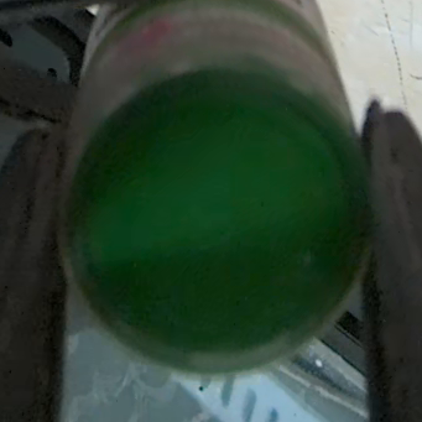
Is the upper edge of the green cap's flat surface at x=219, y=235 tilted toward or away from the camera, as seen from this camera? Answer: Toward the camera.
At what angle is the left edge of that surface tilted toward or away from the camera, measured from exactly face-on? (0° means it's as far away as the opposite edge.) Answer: Toward the camera by 3°.
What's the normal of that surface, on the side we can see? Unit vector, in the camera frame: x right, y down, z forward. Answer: x=0.03, y=0.58, z=-0.82
